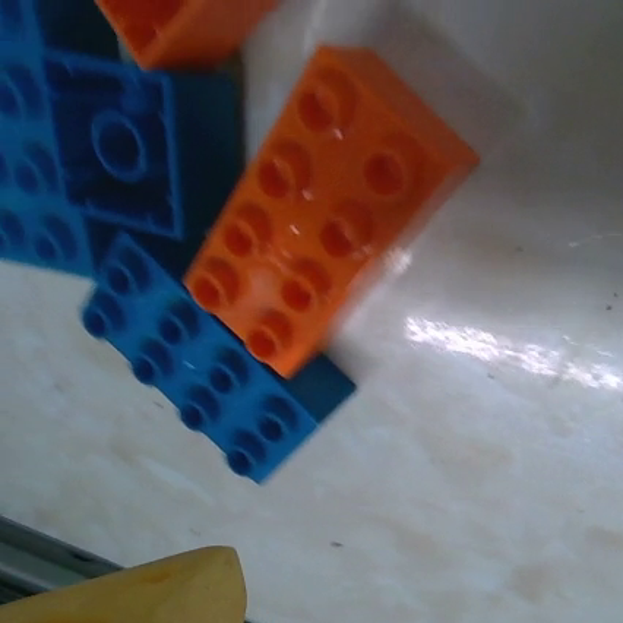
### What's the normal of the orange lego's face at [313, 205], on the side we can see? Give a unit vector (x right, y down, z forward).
x=-0.53, y=0.33, z=-0.78

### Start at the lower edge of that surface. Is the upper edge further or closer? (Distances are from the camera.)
closer

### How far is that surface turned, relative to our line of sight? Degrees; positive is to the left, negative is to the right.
33

